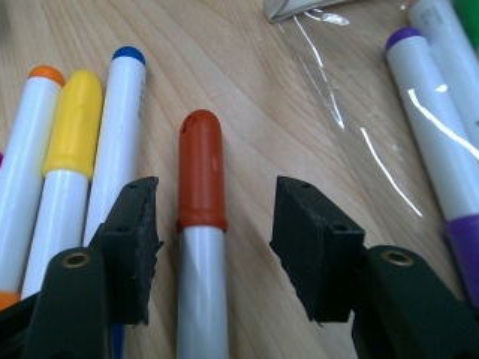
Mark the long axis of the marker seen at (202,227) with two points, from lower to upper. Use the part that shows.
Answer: (204,358) and (200,109)
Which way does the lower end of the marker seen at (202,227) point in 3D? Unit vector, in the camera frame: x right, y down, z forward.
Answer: (0.06, 0.91, -0.40)
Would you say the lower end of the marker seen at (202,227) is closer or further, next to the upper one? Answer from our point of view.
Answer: closer
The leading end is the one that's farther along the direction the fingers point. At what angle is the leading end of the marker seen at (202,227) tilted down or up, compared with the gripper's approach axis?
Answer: up by 48 deg
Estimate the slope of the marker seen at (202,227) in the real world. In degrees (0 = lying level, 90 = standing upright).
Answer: 1 deg
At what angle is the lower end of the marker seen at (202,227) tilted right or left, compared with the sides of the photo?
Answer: right by 1 deg
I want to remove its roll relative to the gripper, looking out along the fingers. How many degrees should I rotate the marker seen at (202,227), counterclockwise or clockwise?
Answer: 0 deg
